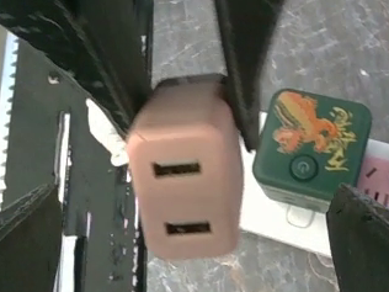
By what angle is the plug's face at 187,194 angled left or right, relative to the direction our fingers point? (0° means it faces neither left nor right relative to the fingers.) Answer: left by 5°
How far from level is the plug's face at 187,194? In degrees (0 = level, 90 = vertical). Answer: 41°
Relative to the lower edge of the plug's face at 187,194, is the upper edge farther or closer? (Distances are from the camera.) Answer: closer
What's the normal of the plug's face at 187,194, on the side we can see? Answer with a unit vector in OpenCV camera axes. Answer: (-0.08, 0.43, -0.90)
